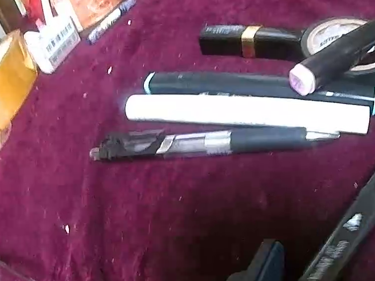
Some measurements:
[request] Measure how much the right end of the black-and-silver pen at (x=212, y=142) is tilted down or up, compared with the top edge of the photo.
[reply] up by 3°
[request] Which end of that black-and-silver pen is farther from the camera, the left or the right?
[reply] the left end
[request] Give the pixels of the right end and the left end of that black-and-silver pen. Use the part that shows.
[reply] (x=339, y=136) and (x=89, y=151)
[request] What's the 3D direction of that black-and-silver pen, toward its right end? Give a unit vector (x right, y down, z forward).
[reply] x=0.93, y=-0.05, z=-0.37
